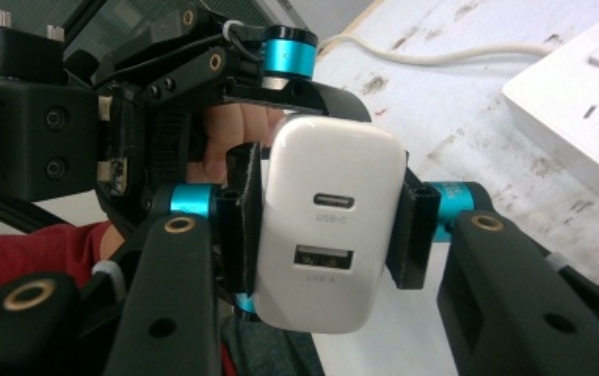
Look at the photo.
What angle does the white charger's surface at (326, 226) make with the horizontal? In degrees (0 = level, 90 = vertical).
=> 66 degrees.
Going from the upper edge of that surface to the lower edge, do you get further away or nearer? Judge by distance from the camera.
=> Further away.
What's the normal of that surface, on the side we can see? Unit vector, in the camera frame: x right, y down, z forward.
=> [0.01, 0.18, -0.98]
